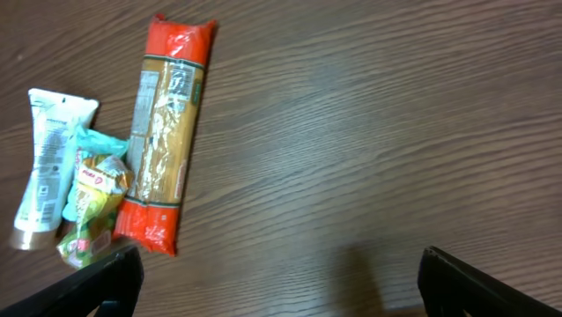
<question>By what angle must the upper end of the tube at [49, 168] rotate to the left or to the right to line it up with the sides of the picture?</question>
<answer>turn it 11 degrees to the left</answer>
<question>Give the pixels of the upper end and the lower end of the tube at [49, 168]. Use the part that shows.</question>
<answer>[64, 92] and [33, 249]</answer>
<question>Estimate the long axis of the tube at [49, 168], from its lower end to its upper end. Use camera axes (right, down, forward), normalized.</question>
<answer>x=0.16, y=-0.99, z=0.03</answer>
